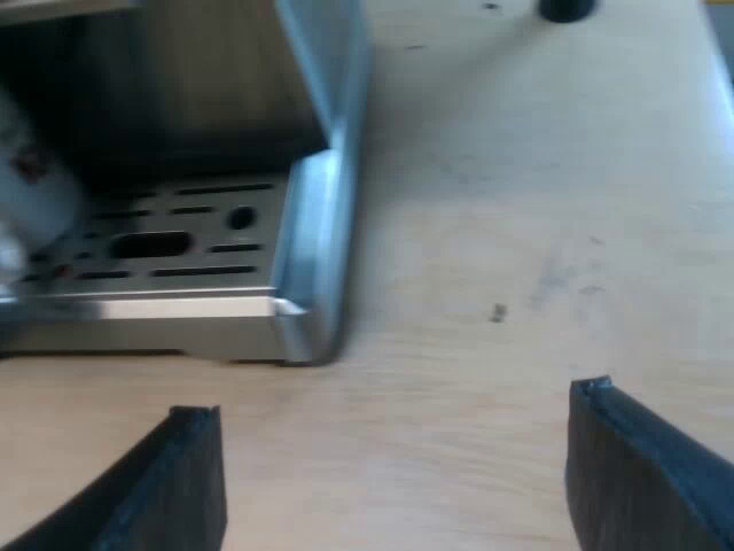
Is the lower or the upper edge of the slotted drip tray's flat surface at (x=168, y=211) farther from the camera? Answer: Upper.
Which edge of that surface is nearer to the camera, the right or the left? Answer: Right.
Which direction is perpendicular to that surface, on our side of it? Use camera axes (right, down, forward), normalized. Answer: x=-0.21, y=-0.59, z=-0.78
